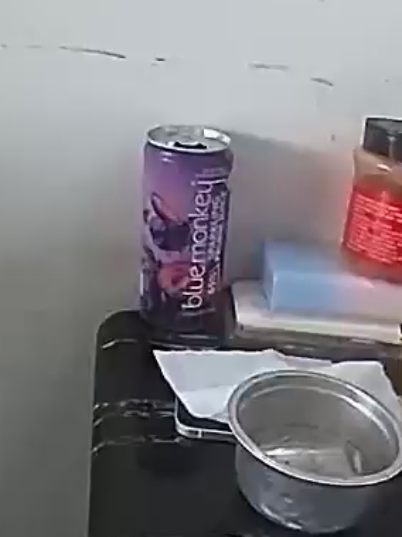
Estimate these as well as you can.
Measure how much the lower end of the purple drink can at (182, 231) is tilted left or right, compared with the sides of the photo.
0 degrees
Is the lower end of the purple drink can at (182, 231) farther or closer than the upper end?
farther
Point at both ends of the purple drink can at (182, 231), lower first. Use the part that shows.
(181, 337) and (182, 126)
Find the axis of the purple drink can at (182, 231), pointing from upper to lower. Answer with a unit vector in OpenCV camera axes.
[-0.04, 0.89, 0.44]
